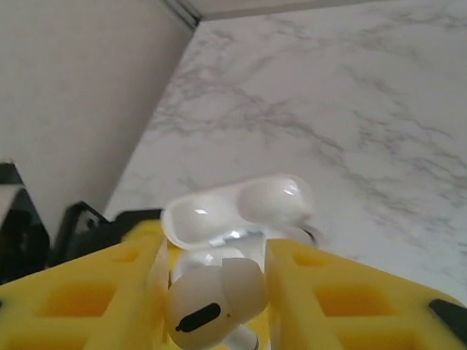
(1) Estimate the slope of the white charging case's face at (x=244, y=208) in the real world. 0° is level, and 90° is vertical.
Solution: 41°
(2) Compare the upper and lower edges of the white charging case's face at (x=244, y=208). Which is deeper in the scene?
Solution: lower
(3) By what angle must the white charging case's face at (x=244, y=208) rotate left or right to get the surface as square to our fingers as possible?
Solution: turn it right by 16°
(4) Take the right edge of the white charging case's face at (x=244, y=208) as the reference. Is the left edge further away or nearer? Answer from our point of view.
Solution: further away
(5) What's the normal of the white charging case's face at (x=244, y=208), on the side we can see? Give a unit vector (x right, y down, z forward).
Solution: (-0.22, 0.17, -0.96)
